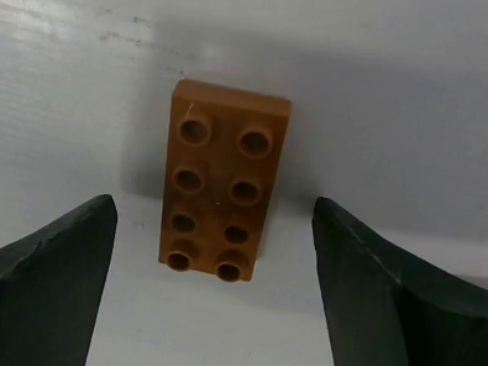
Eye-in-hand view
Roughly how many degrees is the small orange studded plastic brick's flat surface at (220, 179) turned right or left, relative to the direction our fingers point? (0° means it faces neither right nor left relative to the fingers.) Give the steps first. Normal (right, down, forward): (-0.11, 0.57, -0.81)
Fingers: (-0.01, -0.81, 0.58)
Result: 7° left.
